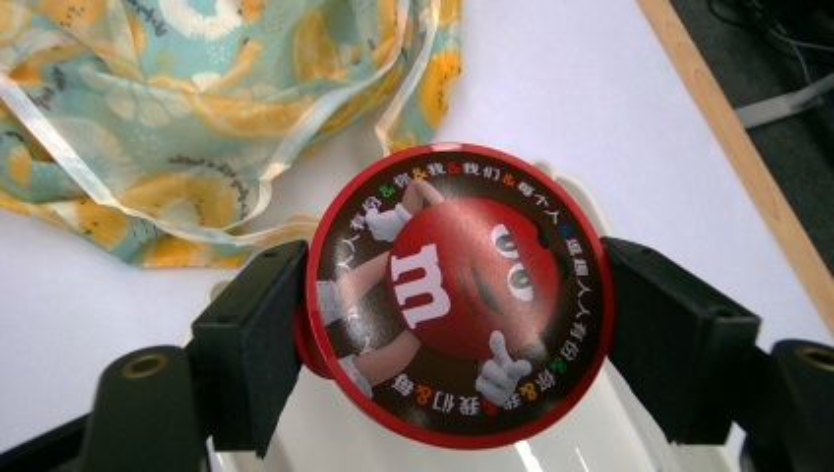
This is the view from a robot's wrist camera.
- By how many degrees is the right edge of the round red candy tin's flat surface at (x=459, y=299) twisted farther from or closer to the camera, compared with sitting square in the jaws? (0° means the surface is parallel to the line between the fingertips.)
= 3 degrees farther
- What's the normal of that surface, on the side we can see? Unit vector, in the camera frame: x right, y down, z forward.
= [0.07, -0.21, -0.98]
